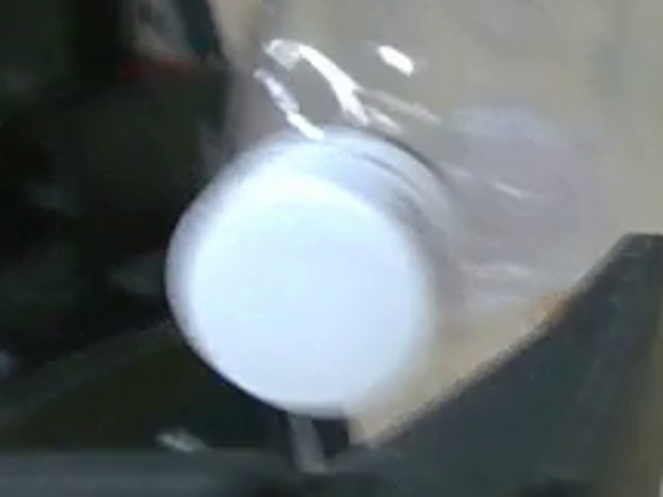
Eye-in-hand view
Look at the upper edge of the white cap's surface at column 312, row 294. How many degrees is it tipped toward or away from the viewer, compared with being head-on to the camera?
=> 23 degrees toward.
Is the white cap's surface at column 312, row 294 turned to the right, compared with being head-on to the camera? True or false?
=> False.
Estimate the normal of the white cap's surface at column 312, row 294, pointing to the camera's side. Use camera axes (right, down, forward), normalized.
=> (-0.34, 0.33, -0.88)
